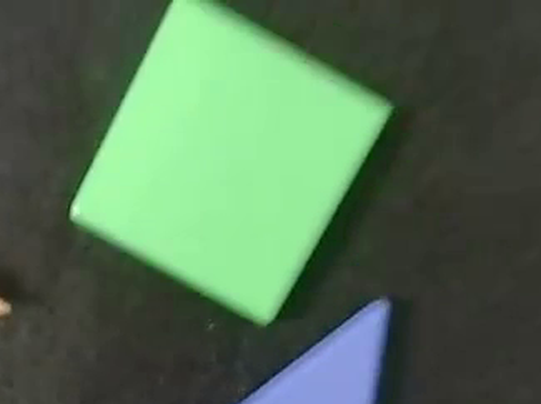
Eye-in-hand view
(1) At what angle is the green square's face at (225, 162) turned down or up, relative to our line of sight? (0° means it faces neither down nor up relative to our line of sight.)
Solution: 7 deg up
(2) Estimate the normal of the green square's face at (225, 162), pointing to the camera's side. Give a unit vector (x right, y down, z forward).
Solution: [0.07, -0.07, -0.99]
